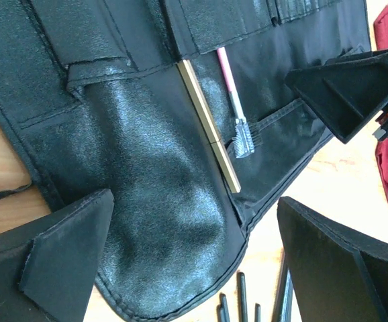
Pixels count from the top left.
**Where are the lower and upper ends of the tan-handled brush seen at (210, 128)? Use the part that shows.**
(236, 193) and (182, 60)

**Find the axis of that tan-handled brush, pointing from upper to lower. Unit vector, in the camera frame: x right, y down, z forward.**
(0.39, 0.86, 0.34)

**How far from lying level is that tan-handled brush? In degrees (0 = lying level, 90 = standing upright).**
2 deg.

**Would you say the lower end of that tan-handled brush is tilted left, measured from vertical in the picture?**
Nope.

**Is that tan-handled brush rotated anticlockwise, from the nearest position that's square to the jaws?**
Yep.

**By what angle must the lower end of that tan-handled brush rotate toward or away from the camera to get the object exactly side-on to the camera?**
Turn it toward the camera by 16 deg.

